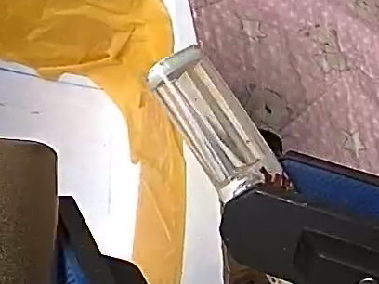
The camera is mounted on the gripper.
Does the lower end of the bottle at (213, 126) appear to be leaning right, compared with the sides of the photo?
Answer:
yes
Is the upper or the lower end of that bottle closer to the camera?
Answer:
lower
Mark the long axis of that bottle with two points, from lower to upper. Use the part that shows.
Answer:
(256, 198) and (166, 55)
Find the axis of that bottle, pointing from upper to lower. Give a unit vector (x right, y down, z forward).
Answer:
x=0.54, y=0.83, z=-0.17
